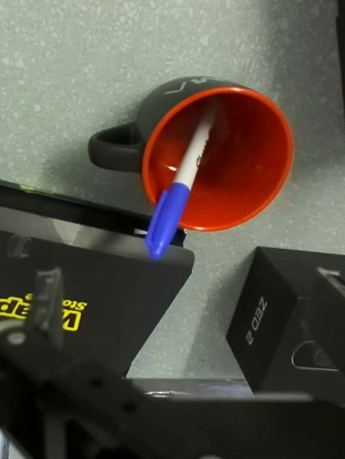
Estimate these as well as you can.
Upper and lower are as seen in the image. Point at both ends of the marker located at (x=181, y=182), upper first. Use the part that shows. (x=215, y=102) and (x=150, y=257)
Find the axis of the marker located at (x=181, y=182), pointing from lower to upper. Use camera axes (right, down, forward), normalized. [0.32, -0.79, 0.52]
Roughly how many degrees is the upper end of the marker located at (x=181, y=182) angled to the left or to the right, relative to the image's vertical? right by 23°
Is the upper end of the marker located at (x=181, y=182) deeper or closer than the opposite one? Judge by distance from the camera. deeper
